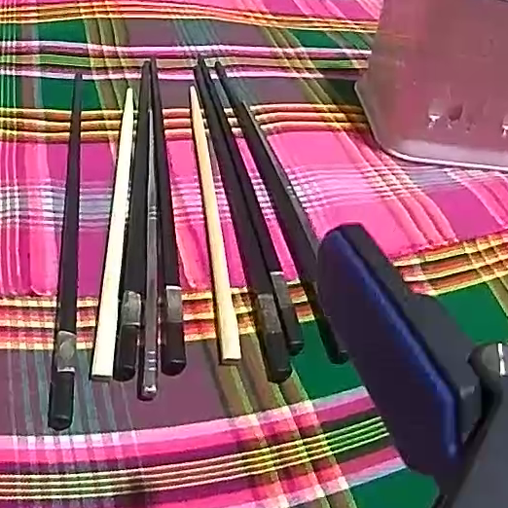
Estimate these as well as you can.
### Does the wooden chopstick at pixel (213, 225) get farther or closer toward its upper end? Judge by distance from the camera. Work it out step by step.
Ends: upper (191, 86); lower (230, 363)
Axis, lower to upper (right, down, forward): [-0.15, -0.72, 0.68]
Result: farther

